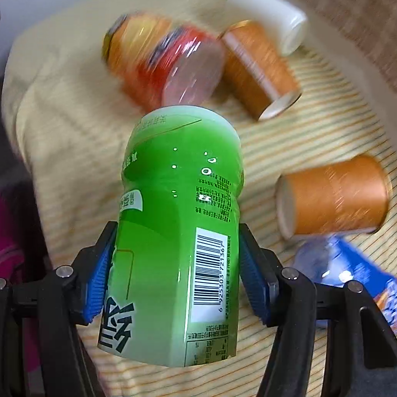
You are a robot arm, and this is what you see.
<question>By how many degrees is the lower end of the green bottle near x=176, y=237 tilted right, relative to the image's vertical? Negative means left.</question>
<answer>-5</answer>
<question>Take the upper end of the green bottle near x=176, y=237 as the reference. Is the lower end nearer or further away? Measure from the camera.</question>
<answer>Nearer.</answer>
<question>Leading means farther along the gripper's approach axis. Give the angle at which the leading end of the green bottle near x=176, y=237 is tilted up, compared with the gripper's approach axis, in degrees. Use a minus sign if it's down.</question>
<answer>45</answer>
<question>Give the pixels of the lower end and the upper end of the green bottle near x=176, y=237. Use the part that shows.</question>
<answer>x=164, y=365 and x=186, y=105</answer>
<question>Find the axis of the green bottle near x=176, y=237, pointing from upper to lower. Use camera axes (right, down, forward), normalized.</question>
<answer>x=-0.04, y=0.93, z=-0.38</answer>
